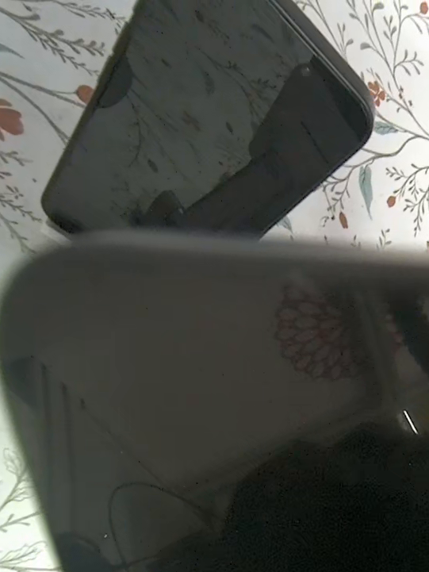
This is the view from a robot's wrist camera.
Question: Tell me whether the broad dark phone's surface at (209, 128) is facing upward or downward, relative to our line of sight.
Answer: downward

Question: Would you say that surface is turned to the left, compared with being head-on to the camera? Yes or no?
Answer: yes

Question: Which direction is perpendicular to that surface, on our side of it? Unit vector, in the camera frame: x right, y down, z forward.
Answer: x=-0.24, y=0.80, z=-0.55

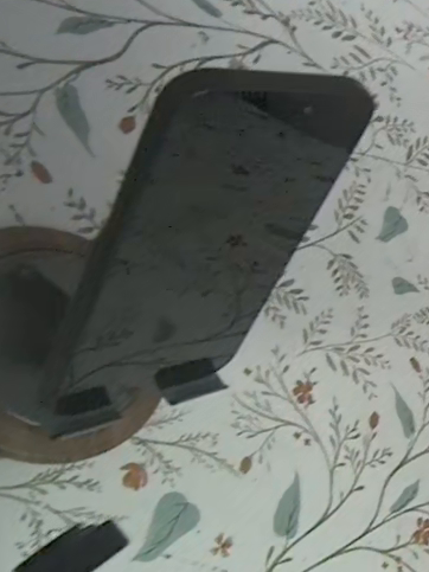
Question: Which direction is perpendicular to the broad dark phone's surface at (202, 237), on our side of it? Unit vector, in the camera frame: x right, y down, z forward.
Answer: x=0.45, y=0.76, z=-0.46

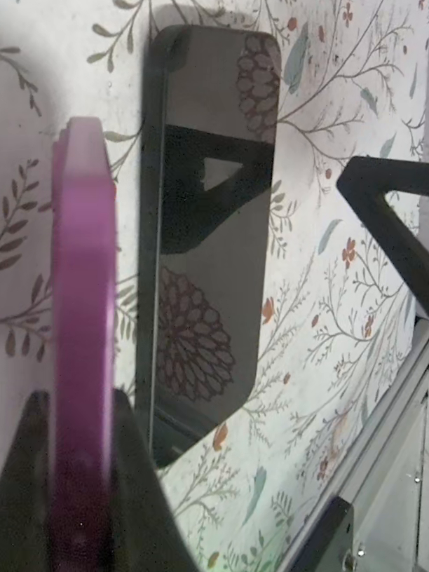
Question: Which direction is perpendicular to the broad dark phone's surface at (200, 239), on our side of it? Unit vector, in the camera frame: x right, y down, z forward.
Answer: x=0.82, y=0.29, z=-0.50

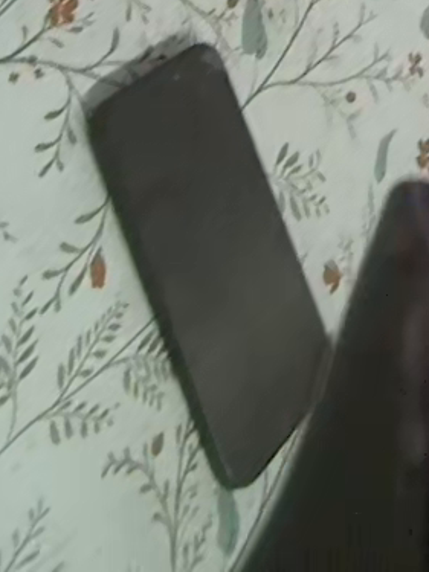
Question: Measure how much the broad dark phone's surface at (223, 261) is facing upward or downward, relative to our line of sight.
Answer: 12 degrees upward

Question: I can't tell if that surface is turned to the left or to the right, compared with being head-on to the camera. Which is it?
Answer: to the right

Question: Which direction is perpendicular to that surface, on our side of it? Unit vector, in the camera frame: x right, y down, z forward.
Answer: x=0.67, y=-0.15, z=-0.73

